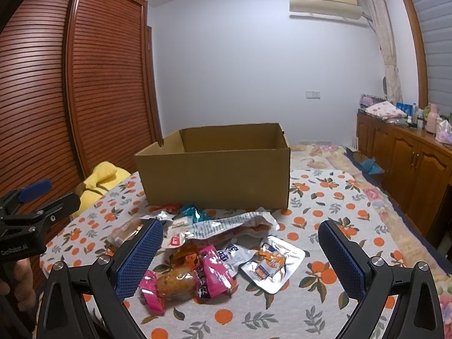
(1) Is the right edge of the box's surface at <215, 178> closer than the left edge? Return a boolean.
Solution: true
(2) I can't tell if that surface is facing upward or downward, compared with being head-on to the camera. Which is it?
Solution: downward
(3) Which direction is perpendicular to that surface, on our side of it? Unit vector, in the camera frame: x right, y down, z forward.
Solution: x=-0.18, y=0.45, z=-0.87
